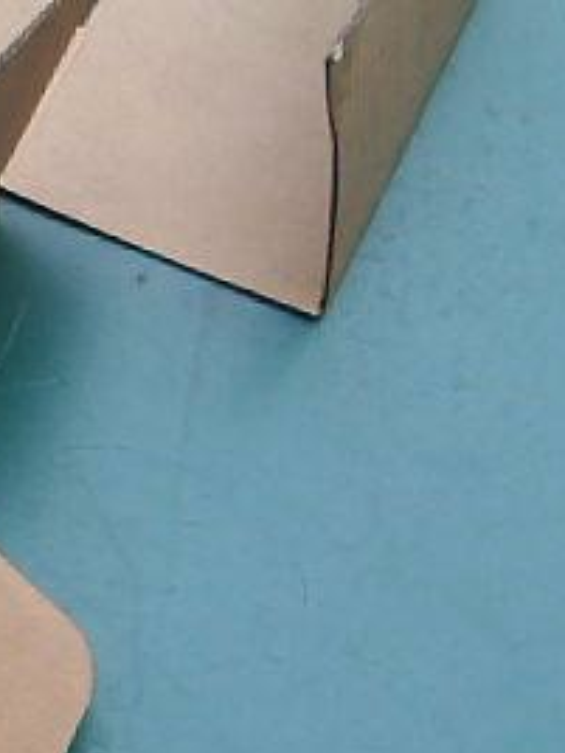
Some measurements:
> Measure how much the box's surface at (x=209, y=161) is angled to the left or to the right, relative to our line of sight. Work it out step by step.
Normal (right, down, forward): (0.13, -0.47, -0.88)
Result: 5° to the right.
